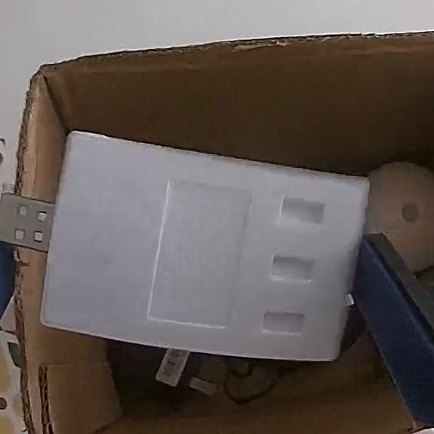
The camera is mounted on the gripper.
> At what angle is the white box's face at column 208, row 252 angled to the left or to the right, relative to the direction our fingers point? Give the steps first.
Normal (right, down, forward): (0.13, 0.09, -0.99)
Fingers: (-0.08, -0.47, 0.88)
Result: Right by 3°
